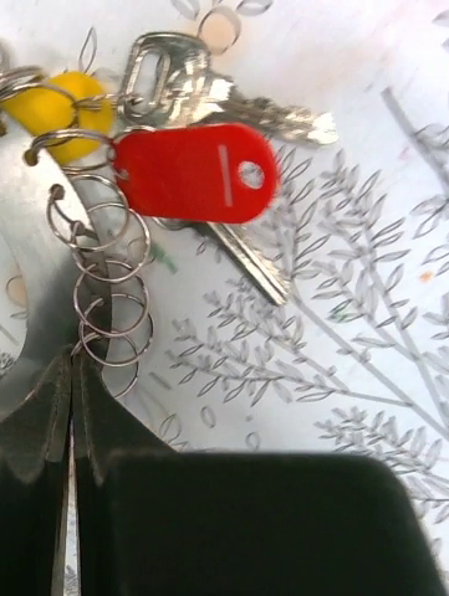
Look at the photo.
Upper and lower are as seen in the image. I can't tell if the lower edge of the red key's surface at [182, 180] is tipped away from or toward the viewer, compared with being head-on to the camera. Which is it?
Away

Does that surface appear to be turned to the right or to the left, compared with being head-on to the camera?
Left

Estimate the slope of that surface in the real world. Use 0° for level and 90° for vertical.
29 degrees

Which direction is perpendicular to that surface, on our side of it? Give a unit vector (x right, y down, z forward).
x=-0.49, y=0.48, z=-0.73

